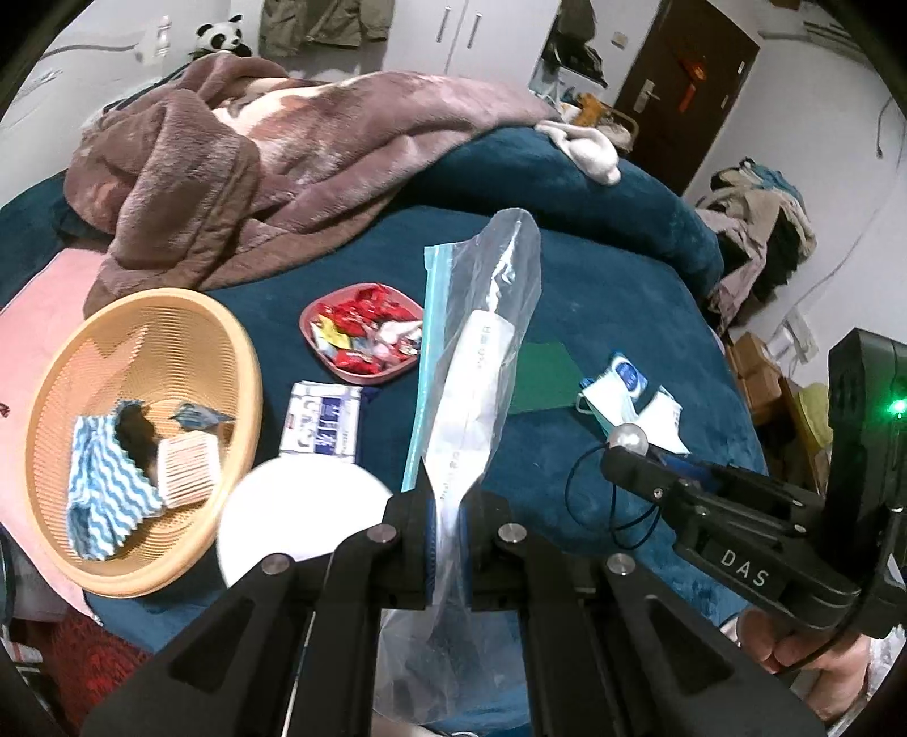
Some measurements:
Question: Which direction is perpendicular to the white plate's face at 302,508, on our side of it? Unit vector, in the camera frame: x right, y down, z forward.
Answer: x=0.19, y=-0.61, z=-0.77

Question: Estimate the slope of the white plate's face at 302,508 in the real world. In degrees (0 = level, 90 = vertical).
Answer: 1 degree

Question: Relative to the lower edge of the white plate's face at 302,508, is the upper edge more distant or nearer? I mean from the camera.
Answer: More distant

